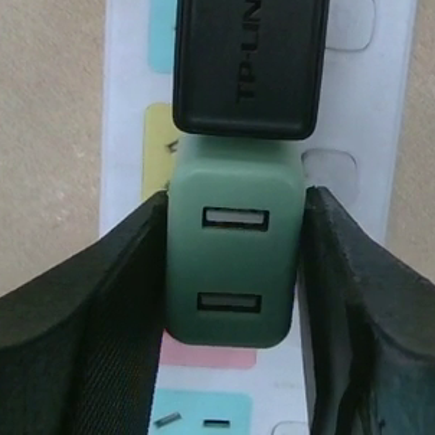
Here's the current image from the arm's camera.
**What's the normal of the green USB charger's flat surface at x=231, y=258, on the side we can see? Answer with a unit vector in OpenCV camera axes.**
[-0.03, 0.42, -0.91]

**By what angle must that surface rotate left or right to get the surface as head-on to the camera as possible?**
0 degrees

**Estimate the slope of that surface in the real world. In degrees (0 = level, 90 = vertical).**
2 degrees

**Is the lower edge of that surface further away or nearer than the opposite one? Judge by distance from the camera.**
further away

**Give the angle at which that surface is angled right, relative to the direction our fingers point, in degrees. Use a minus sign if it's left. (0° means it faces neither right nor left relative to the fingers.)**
3

